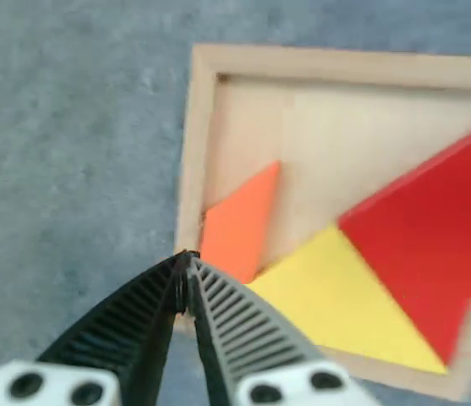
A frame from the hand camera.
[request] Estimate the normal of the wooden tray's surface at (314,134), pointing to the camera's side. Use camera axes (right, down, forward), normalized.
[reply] (-0.22, 0.23, -0.95)
